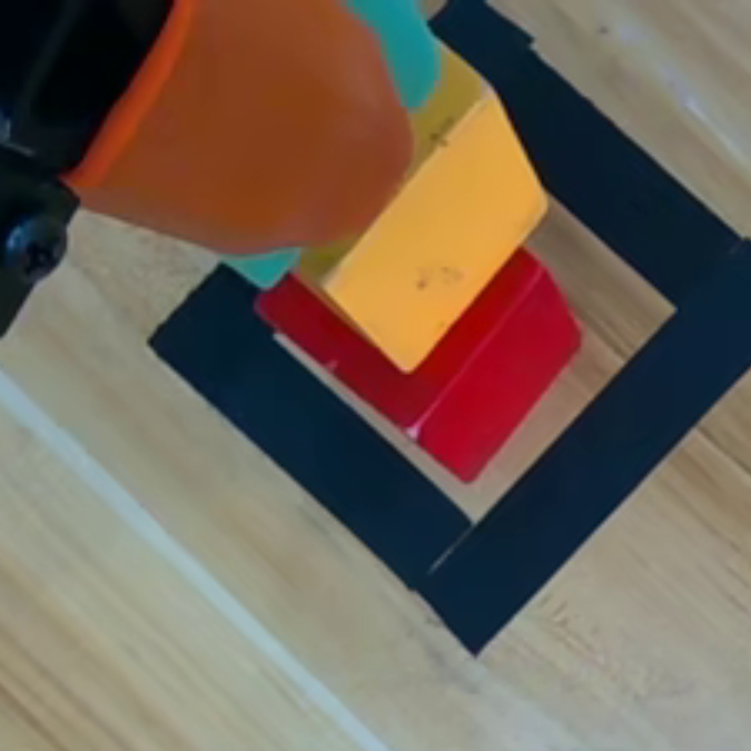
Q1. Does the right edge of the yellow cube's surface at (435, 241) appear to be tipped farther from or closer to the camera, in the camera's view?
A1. Farther from the camera

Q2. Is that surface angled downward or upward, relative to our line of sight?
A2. Downward

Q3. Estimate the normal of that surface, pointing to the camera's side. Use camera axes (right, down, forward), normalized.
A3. x=0.65, y=0.55, z=-0.52

